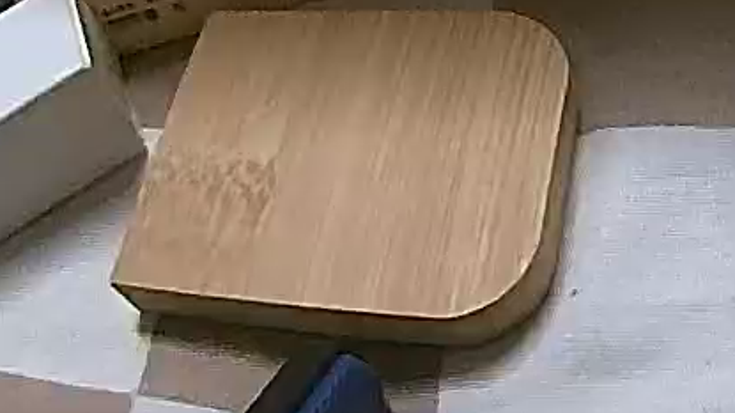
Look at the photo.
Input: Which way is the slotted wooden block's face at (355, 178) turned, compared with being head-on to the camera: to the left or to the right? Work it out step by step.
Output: Normal (right, down, forward): [-0.34, -0.50, -0.80]
Result: to the left
